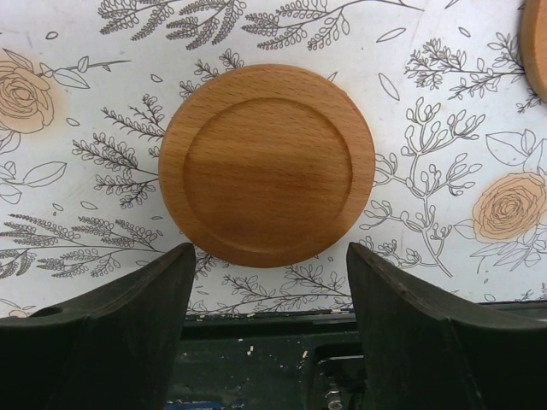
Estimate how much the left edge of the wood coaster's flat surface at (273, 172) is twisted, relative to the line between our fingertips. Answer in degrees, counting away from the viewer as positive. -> -5
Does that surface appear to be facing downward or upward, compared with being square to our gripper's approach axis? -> upward
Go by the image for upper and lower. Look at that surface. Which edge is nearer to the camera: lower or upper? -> the upper edge
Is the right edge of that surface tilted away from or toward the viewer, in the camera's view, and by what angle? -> away from the viewer by 5°
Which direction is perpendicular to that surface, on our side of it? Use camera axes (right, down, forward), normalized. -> [0.08, 0.46, -0.89]
